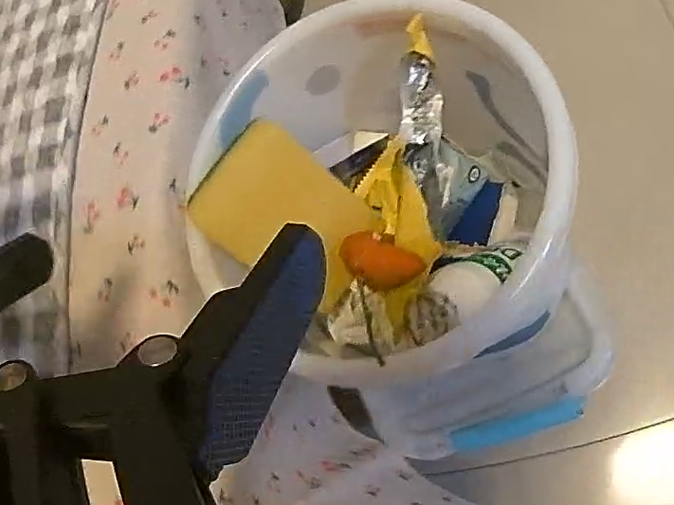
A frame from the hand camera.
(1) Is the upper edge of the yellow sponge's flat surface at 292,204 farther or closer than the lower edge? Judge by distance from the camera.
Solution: Closer
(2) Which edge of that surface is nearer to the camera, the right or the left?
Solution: Left
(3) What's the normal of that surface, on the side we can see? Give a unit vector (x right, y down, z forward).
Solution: [0.44, 0.32, -0.84]
